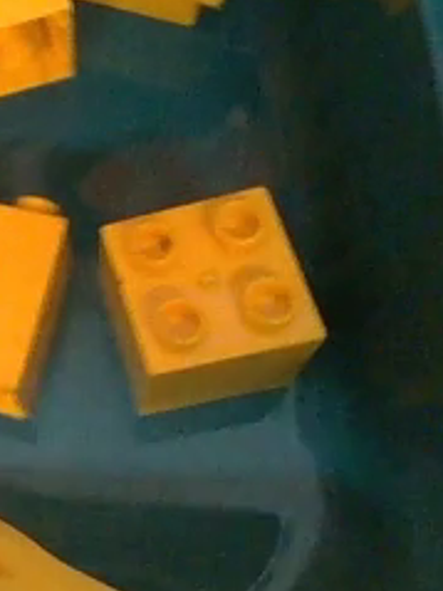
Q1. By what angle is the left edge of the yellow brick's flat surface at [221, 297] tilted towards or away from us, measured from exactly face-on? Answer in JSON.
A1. {"direction": "towards", "degrees": 6}

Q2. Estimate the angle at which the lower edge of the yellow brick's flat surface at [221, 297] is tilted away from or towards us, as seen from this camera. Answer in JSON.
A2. {"direction": "towards", "degrees": 14}

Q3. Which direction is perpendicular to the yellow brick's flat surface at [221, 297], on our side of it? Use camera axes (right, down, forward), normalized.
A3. x=0.10, y=-0.24, z=-0.96

